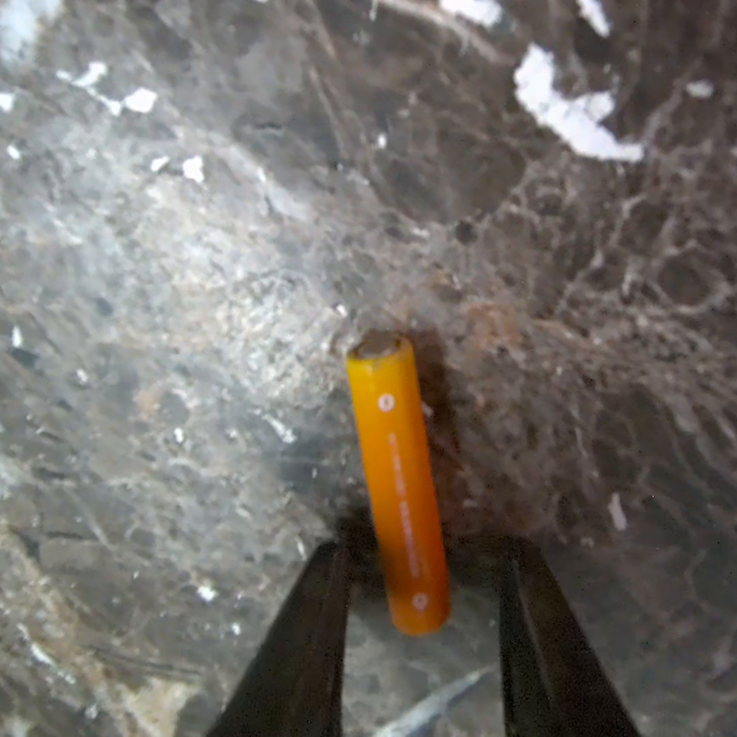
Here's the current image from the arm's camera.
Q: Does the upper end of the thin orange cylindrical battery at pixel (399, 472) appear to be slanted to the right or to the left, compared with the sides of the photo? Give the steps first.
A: Ends: upper (378, 332); lower (422, 635)
Result: to the left
